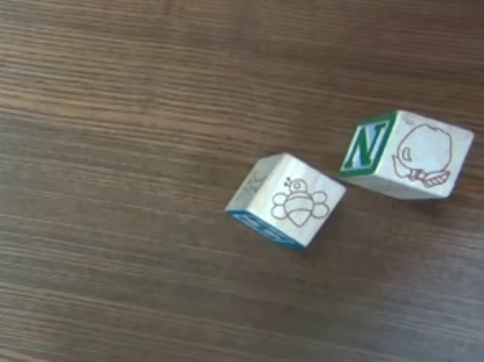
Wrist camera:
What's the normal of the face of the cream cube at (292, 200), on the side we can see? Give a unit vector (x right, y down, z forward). [0.33, -0.05, -0.94]
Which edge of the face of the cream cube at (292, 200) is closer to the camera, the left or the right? The left edge
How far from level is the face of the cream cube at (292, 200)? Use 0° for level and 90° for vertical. 0 degrees
